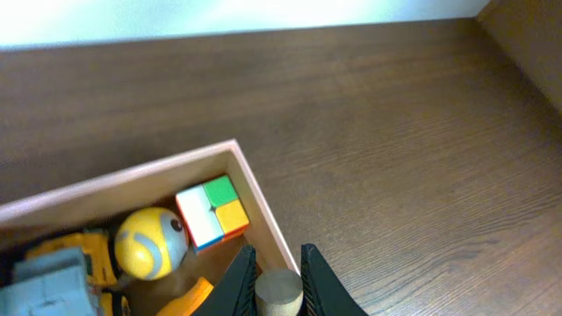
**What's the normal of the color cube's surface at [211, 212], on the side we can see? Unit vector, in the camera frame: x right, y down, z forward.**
x=0.25, y=-0.43, z=-0.87

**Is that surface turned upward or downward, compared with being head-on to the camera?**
Up

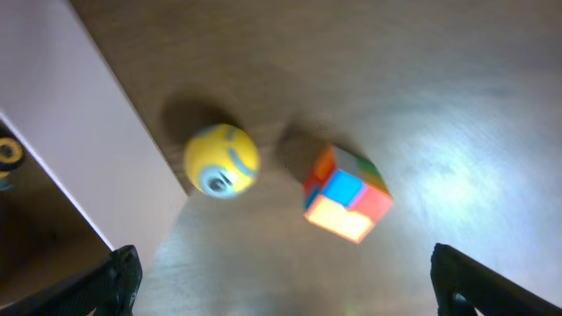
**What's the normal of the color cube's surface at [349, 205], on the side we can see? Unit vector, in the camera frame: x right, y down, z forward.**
x=-0.07, y=0.42, z=-0.90

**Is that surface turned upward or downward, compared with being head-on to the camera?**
Down

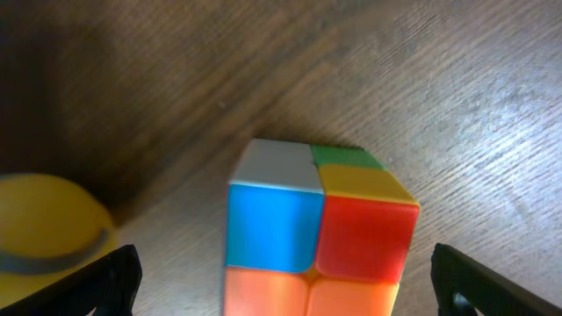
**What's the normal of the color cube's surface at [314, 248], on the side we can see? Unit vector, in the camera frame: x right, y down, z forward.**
x=-0.02, y=0.28, z=-0.96

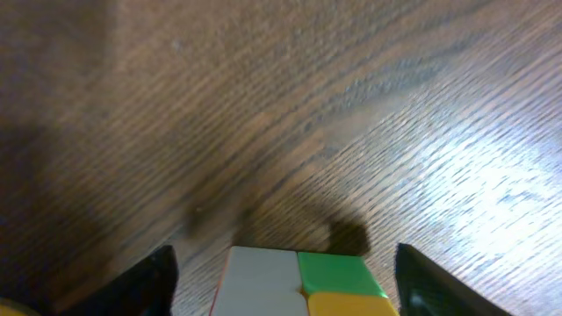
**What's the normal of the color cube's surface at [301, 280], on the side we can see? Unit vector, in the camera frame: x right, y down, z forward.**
x=0.09, y=-0.99, z=-0.12

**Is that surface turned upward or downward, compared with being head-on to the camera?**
Up

